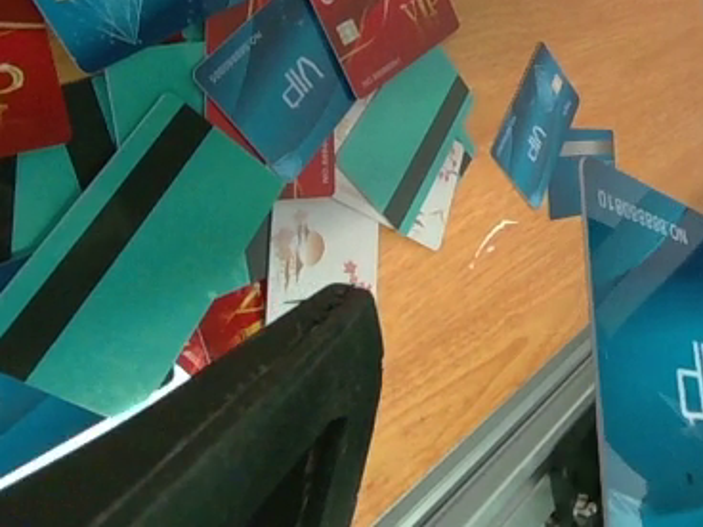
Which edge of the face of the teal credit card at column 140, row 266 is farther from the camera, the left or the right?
Right
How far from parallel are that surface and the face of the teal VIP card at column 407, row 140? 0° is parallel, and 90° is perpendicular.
6°
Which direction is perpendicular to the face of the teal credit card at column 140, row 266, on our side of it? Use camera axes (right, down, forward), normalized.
x=0.65, y=0.08, z=-0.76
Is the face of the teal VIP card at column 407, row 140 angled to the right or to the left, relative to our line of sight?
Right
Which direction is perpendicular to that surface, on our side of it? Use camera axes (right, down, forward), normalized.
x=0.72, y=0.05, z=-0.69
